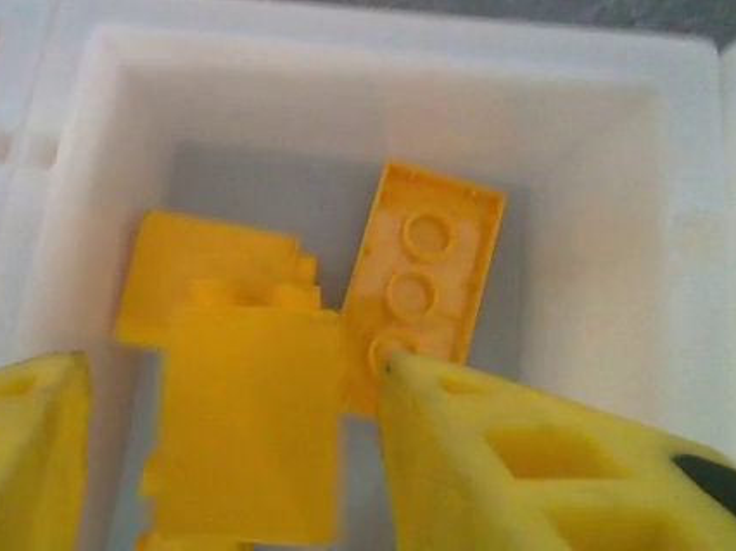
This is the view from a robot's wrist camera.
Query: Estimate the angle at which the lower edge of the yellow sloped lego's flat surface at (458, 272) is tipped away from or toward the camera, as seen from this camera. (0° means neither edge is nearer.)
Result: 6° toward the camera
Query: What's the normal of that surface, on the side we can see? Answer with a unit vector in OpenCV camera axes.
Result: x=0.05, y=-0.09, z=-0.99
